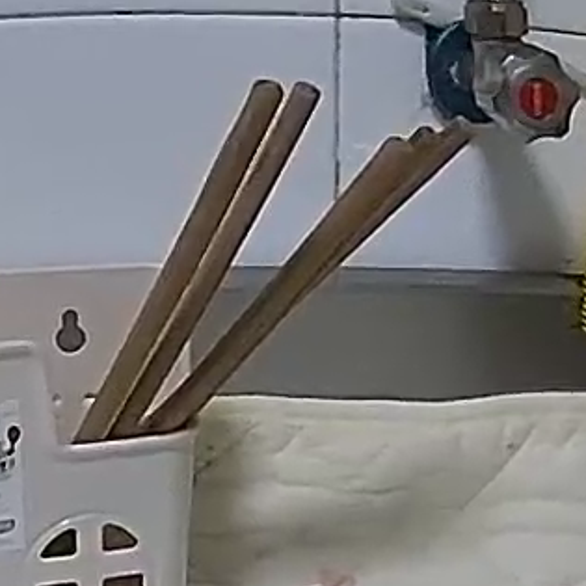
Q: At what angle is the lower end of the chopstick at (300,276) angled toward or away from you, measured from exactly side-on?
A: 27° away
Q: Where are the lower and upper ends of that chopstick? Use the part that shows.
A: (148,440) and (450,112)
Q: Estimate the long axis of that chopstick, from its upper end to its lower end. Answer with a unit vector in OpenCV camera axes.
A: [-0.61, 0.65, 0.45]
